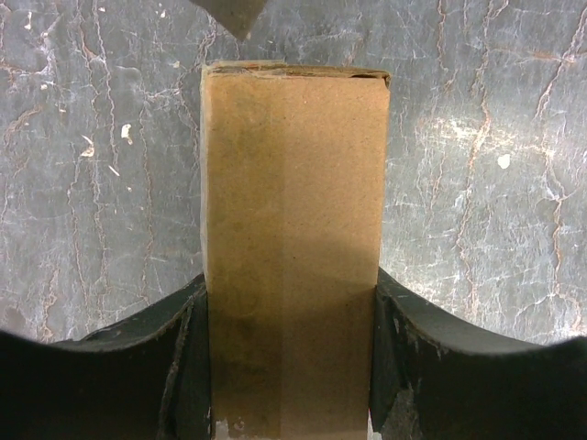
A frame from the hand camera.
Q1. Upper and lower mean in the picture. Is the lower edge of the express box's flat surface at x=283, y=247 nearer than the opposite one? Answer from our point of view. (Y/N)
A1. N

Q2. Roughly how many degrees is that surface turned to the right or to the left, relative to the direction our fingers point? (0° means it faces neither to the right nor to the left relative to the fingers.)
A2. 2 degrees to the right

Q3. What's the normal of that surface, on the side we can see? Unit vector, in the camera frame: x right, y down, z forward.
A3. [0.01, 0.17, -0.99]

